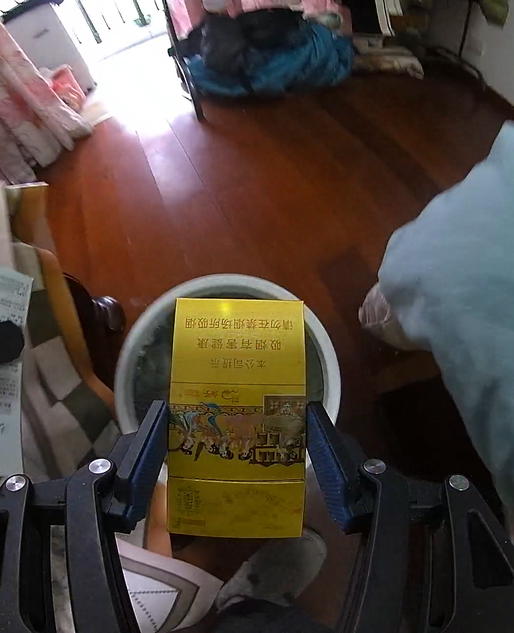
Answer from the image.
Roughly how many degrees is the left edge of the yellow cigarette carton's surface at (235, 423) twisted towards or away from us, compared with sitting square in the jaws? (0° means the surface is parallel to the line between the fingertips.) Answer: Away by 1 deg
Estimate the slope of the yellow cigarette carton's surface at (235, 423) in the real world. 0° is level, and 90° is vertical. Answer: 8 deg
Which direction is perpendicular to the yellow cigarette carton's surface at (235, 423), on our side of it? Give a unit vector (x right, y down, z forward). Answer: x=0.04, y=-0.32, z=-0.95
